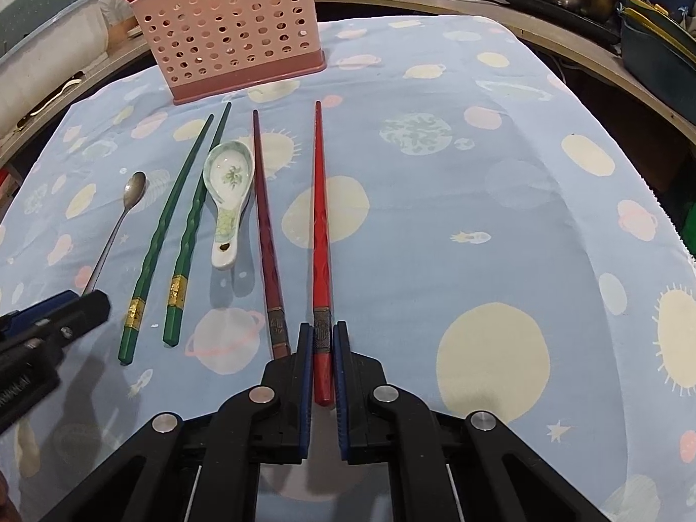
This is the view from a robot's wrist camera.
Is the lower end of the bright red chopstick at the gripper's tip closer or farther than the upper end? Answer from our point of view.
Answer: Closer
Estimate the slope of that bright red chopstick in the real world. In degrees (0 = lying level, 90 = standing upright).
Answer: 4 degrees
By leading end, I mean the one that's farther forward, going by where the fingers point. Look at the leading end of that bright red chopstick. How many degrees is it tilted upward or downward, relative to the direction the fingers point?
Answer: Up by 36 degrees
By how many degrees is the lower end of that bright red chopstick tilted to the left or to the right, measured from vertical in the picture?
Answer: Right by 1 degree
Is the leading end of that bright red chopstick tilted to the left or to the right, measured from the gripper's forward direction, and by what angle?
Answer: Left by 2 degrees
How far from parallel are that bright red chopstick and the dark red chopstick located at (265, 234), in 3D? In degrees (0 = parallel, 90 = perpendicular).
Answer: 11 degrees
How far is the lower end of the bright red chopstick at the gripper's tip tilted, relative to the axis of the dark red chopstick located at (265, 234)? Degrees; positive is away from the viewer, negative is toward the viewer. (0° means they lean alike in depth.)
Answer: -4
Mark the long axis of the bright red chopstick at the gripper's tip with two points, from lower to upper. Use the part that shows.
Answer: (324, 407) and (318, 101)
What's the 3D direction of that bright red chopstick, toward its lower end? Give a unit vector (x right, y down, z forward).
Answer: x=0.07, y=0.79, z=-0.61
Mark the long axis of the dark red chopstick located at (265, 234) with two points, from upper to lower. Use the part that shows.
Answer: (255, 110) and (282, 358)
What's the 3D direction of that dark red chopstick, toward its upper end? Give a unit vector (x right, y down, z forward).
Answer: x=-0.24, y=-0.81, z=0.54
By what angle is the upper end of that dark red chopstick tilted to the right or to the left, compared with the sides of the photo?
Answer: Left by 6 degrees
